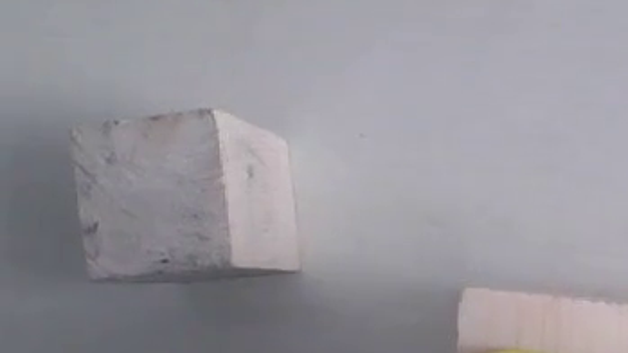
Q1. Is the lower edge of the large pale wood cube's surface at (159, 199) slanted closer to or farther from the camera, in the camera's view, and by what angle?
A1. closer by 5°

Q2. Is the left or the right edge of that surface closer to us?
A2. right

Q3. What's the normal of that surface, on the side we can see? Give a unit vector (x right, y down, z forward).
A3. [-0.40, -0.11, -0.91]

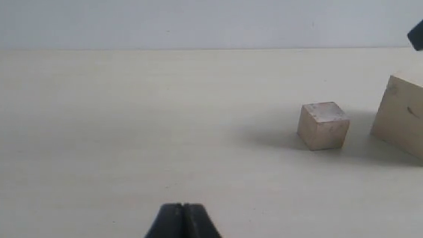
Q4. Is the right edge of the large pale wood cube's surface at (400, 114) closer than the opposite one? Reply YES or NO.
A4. YES

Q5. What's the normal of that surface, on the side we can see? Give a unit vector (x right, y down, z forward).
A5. [-0.85, 0.35, -0.40]

